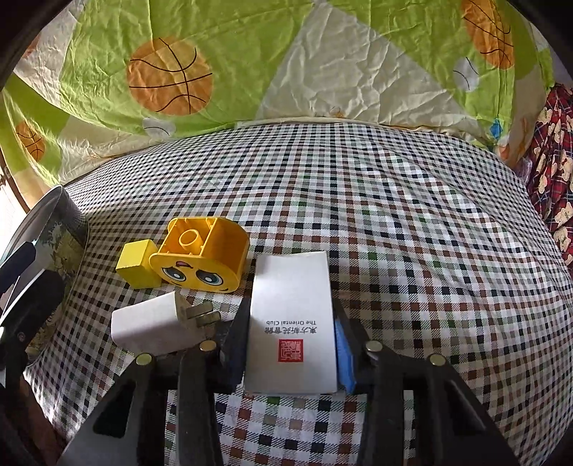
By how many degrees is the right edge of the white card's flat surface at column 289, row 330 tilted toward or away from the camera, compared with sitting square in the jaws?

Toward the camera by 4 degrees.

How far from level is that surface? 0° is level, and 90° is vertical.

1 degree.

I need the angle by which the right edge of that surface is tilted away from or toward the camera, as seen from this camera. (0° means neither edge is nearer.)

Toward the camera by 3 degrees.

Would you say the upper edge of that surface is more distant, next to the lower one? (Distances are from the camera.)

Yes.

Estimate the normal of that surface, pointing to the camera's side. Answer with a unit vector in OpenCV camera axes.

[-0.07, -0.66, -0.74]

